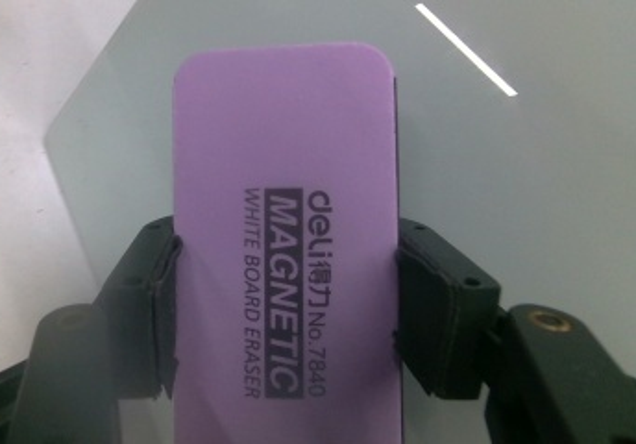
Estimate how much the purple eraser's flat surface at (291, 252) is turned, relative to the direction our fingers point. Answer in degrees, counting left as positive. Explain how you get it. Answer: Normal (right, down, forward): x=0.05, y=-0.02, z=-1.00
Fingers: x=-0.17, y=-0.31, z=0.94
Result: 8
